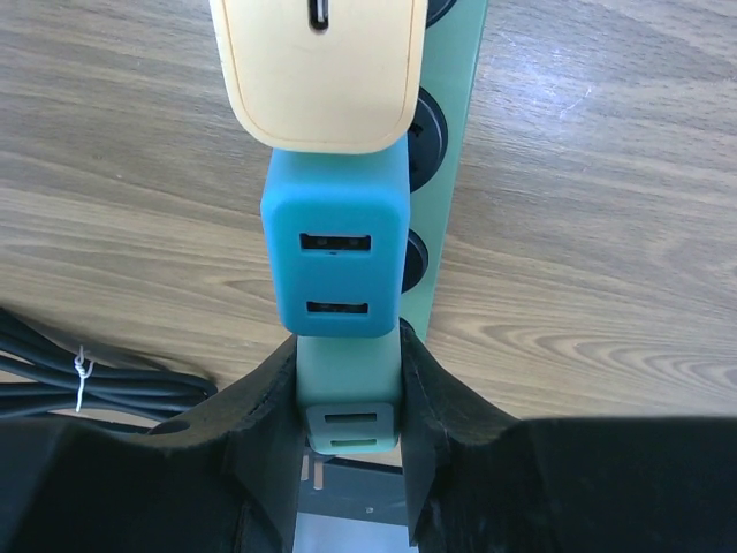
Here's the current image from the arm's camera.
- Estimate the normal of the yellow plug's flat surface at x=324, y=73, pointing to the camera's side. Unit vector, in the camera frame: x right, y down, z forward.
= [0.01, 0.73, -0.68]
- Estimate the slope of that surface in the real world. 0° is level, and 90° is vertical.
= 4°
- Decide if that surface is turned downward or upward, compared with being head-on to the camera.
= downward
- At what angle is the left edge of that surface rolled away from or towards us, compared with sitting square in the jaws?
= 0°
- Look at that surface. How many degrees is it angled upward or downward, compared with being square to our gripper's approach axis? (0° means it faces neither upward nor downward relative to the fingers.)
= upward by 3°
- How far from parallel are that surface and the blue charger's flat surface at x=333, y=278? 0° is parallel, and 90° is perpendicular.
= 1°
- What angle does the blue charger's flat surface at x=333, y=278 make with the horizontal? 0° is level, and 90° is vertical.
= 3°
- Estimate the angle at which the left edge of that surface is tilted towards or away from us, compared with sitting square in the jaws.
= 0°
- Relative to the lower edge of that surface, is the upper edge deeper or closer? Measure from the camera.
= closer
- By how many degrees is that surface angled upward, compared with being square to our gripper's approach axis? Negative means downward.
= 3
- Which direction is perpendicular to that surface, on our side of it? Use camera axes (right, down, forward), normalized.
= [0.00, 0.73, -0.69]
